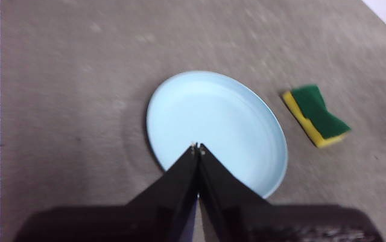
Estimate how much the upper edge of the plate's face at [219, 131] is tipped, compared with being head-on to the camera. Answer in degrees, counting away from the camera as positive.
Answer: 33
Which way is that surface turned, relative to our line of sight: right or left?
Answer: Right.
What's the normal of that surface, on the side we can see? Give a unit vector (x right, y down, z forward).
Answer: (0.33, -0.52, -0.79)
